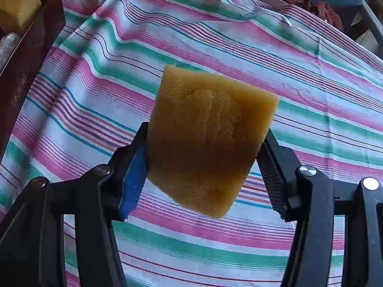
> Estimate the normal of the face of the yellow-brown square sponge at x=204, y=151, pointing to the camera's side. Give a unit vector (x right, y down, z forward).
[-0.19, 0.33, -0.93]
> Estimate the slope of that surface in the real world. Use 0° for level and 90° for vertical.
49°.
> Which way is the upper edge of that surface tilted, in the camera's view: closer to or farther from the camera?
Closer.
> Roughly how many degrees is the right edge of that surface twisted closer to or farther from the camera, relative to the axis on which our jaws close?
Closer by 8°.
